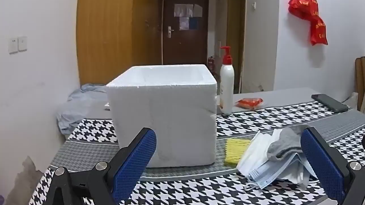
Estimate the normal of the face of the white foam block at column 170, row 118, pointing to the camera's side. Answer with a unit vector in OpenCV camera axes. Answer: (0.02, 0.37, -0.93)
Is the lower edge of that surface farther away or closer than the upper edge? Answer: farther away
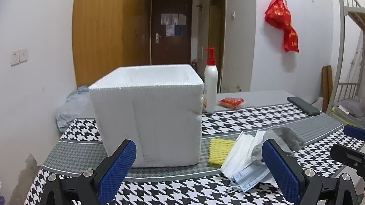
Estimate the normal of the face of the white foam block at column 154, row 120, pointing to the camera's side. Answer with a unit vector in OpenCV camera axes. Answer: (0.10, 0.39, -0.91)
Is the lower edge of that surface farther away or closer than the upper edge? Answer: farther away
